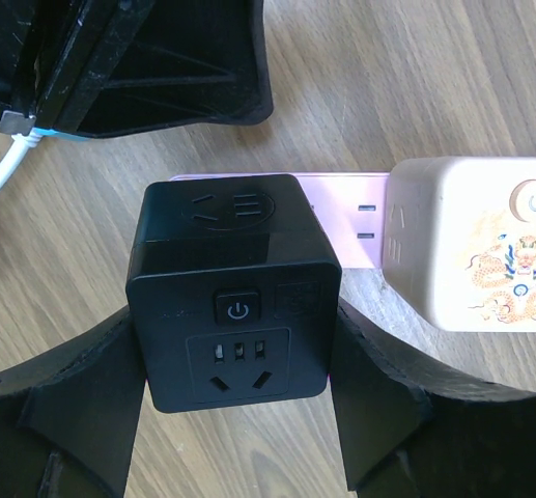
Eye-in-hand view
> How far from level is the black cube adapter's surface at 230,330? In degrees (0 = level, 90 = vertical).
23°
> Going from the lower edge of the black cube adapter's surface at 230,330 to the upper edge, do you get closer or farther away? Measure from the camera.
closer
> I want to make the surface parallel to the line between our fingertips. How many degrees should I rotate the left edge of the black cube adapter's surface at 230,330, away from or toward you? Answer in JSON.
{"turn": "away", "degrees": 5}
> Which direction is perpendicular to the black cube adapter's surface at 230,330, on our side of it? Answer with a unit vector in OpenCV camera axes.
[0.12, 0.53, -0.84]
